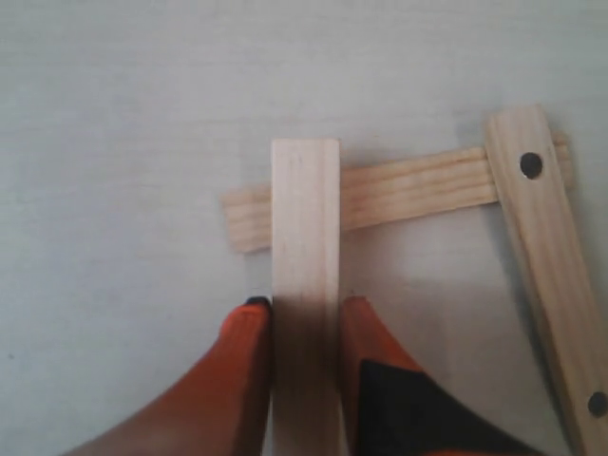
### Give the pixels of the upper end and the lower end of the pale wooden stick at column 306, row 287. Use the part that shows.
column 306, row 139 and column 306, row 455

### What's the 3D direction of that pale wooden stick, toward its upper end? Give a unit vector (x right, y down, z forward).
[0.00, -1.00, 0.00]

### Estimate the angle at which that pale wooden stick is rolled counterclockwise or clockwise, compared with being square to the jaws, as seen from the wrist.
0°

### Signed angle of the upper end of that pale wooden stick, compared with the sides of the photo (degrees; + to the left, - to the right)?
0

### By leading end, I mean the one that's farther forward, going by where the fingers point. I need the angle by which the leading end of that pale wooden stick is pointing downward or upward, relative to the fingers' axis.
67° up

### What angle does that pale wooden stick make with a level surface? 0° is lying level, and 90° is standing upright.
3°

